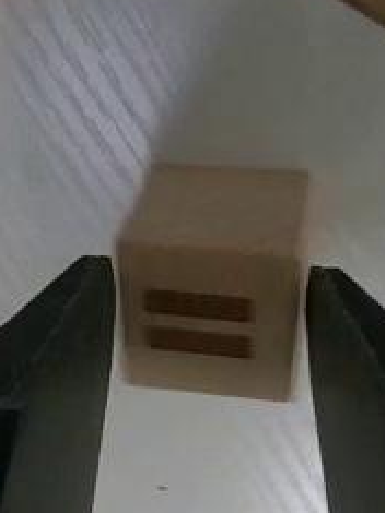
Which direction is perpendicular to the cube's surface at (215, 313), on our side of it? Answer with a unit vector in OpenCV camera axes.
[-0.19, 0.53, -0.83]
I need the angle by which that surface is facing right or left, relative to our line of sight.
12 degrees left.
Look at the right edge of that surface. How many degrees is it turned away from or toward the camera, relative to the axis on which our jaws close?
10 degrees toward.
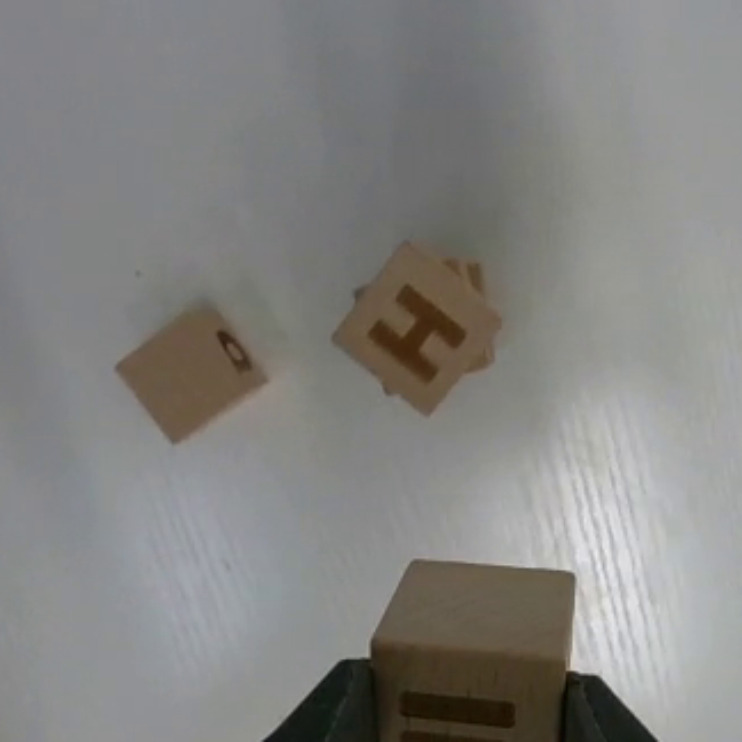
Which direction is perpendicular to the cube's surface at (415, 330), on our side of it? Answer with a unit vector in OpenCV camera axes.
[-0.14, 0.09, -0.99]
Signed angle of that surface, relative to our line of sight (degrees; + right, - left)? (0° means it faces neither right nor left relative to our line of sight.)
-5
